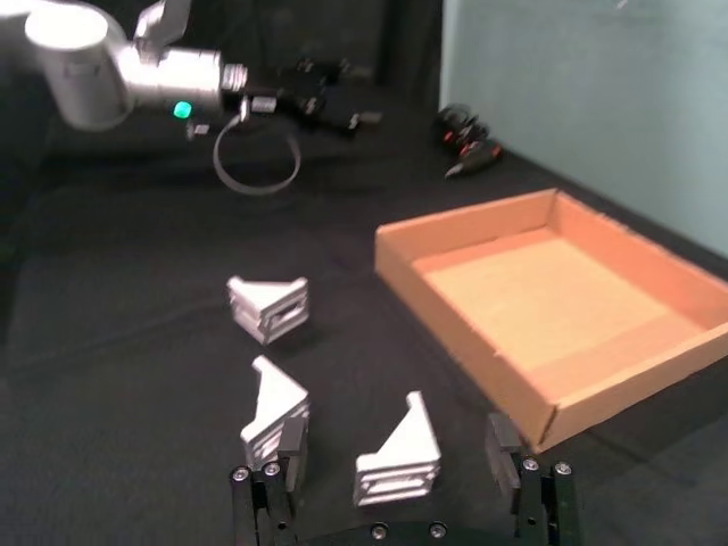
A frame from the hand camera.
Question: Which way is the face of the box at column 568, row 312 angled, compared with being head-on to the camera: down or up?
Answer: up

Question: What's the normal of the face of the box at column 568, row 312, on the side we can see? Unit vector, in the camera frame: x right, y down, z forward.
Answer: [0.06, -0.81, -0.59]

